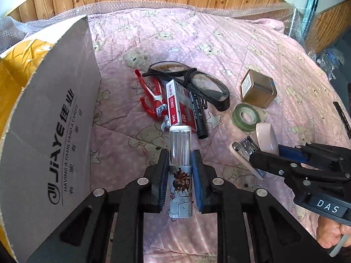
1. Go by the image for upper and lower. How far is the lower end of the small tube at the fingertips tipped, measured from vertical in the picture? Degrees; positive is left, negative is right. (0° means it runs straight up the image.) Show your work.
Ends: lower (181, 218); upper (178, 125)
Result: -2
